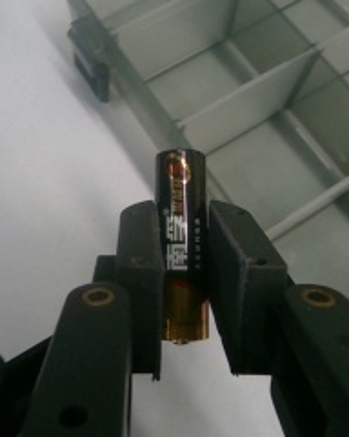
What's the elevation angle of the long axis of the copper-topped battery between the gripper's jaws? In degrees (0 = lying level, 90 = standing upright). 12°
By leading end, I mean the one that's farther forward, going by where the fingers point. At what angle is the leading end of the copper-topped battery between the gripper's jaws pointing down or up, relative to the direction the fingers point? Up by 67°
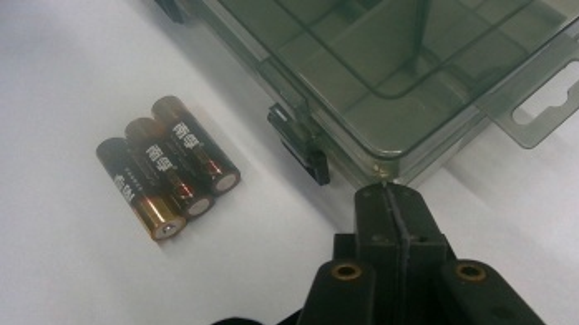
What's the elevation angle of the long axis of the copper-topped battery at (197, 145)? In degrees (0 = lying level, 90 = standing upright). 2°
